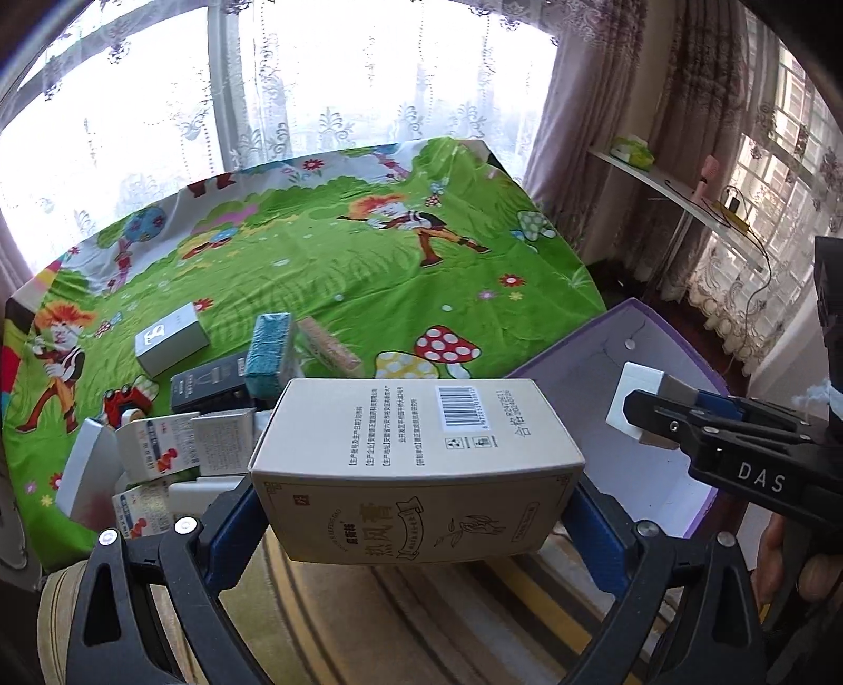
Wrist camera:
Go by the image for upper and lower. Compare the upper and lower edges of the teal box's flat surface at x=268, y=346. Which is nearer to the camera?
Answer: Lower.
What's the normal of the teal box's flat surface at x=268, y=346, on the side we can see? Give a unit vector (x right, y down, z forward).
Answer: x=0.11, y=-0.70, z=-0.70
